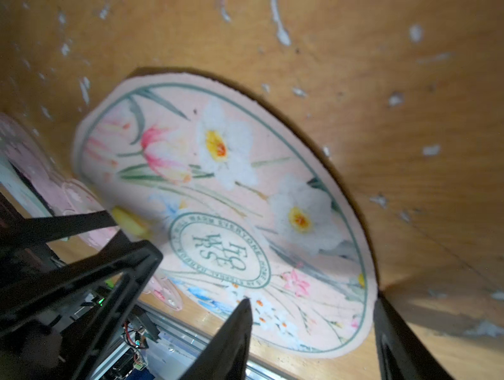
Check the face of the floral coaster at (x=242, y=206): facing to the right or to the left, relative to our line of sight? To the left
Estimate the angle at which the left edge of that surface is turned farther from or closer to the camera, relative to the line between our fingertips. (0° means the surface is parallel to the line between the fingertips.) 24° farther from the camera
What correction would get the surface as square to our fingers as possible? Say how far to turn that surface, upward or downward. Turn it 5° upward
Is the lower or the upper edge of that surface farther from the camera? The lower edge
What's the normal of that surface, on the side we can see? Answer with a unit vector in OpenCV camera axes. (-0.59, 0.48, -0.65)
